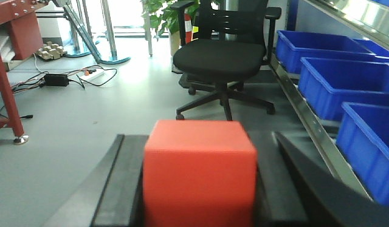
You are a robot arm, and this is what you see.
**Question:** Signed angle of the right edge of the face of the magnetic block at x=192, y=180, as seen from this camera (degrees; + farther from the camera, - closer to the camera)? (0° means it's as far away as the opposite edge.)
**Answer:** 0

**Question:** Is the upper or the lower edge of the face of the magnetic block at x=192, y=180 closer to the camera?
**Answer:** the upper edge

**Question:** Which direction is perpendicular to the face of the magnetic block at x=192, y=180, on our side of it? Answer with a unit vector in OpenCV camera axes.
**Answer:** x=0.00, y=0.30, z=-0.95

